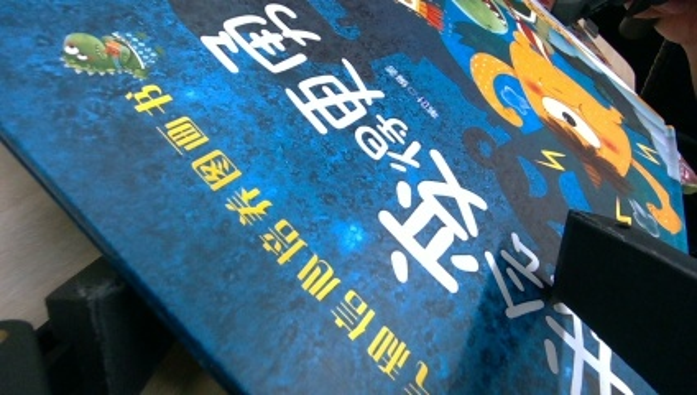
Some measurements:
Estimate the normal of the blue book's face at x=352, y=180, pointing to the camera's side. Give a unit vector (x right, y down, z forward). [0.43, -0.48, -0.76]
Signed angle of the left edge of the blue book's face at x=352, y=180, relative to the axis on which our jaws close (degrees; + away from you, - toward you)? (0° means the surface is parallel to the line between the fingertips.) -25
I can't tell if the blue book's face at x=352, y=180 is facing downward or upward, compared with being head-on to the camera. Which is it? upward
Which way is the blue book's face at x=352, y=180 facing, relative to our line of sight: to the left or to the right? to the right
